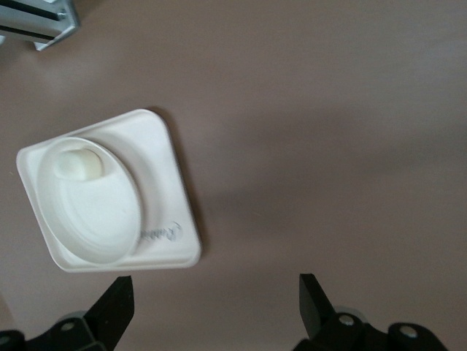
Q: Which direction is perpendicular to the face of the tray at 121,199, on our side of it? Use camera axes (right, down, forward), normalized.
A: x=-0.33, y=0.25, z=-0.91
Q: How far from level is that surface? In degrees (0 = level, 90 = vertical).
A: 1 degree
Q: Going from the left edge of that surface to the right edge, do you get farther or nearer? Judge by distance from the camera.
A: nearer
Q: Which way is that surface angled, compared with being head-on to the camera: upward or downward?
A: down
